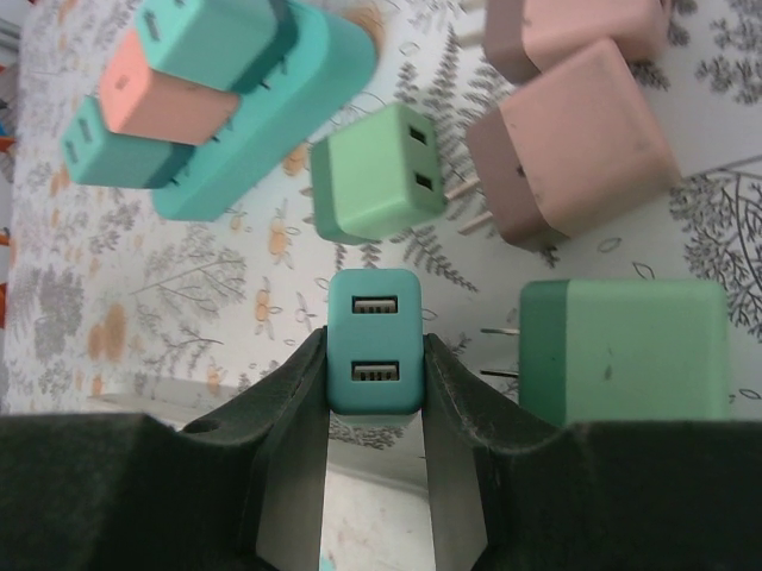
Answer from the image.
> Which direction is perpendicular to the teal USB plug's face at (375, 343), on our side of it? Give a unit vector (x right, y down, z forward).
(-0.01, -0.27, -0.96)
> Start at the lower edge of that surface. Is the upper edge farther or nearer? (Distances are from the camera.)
farther
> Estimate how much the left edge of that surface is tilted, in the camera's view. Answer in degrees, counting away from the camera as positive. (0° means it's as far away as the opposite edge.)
1
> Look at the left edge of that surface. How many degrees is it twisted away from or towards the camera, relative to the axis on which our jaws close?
0 degrees
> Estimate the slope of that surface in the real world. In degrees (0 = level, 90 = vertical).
41 degrees
